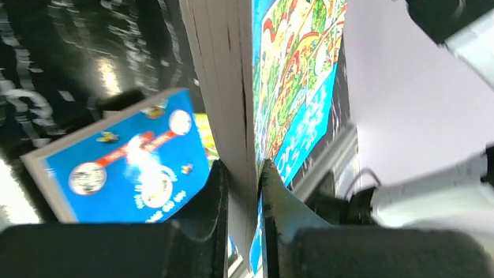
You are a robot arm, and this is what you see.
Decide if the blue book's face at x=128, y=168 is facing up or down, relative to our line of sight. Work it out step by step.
Normal (right, down, forward): [0.81, 0.07, -0.58]
Result: down

